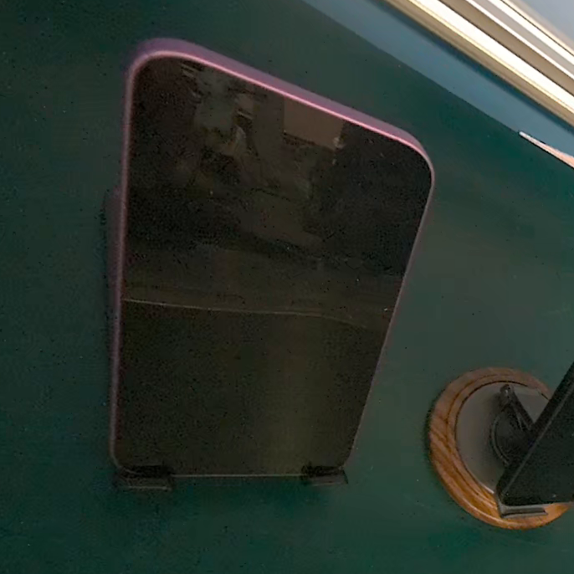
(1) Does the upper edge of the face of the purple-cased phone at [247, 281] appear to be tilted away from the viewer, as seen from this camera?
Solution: no
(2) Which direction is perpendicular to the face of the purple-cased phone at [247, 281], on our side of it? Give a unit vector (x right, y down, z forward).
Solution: x=0.05, y=0.56, z=-0.82
